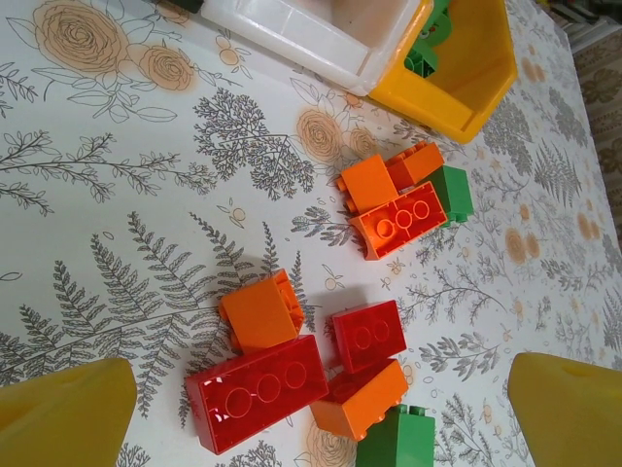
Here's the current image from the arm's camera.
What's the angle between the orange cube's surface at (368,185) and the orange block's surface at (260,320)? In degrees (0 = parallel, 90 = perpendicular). 6°.
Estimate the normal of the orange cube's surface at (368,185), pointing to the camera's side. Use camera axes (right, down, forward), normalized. [-0.07, 0.12, -0.99]
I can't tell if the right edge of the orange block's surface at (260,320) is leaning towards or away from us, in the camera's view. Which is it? Towards.
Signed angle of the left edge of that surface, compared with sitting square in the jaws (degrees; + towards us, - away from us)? -5
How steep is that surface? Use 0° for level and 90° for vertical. 44°.
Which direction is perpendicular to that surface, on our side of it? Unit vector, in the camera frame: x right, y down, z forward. [-0.10, 0.02, -0.99]
